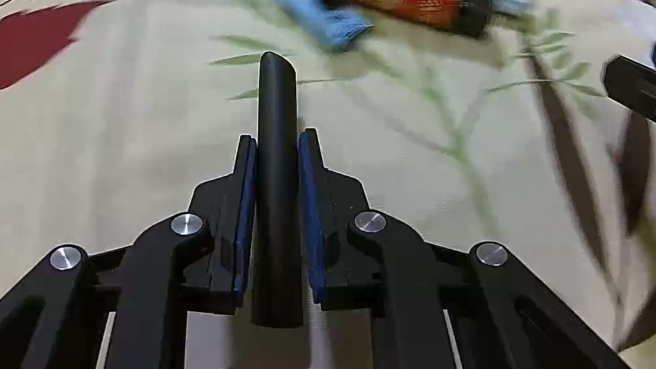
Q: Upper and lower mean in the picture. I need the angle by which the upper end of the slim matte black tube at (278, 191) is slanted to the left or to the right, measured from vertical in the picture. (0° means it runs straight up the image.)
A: 0°.
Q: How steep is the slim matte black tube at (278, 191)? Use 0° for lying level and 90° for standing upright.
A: 1°.
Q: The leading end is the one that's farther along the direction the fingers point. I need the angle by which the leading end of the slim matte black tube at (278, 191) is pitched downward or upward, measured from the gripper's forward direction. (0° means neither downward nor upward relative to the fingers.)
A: Upward by 33°.
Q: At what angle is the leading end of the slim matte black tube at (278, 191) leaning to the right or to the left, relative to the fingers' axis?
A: To the right by 1°.
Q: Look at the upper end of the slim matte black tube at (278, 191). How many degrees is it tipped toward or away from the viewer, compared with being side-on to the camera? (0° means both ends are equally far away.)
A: Away from the viewer by 24°.
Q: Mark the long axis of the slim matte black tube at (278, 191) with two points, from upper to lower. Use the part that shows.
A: (279, 52) and (277, 328)
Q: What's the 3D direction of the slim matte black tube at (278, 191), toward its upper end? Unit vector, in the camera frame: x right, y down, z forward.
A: (-0.06, -0.93, 0.37)
